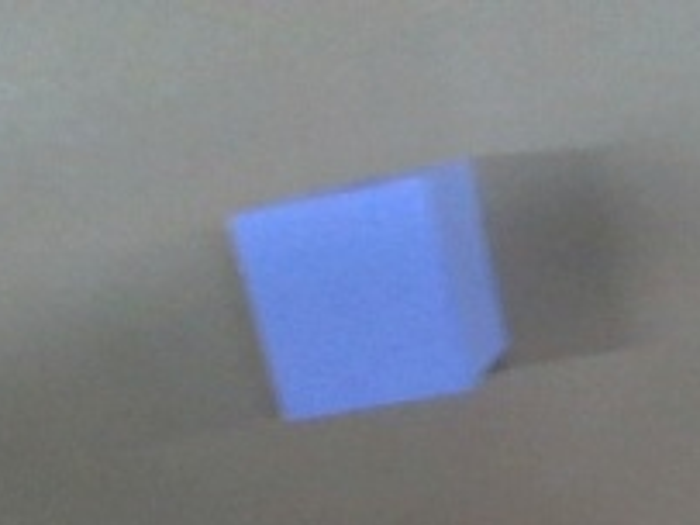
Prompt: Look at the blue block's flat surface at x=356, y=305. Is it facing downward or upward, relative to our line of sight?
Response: Downward

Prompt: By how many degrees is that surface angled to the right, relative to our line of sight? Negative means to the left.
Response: -18

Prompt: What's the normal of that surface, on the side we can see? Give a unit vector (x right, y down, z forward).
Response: [-0.31, 0.17, -0.93]

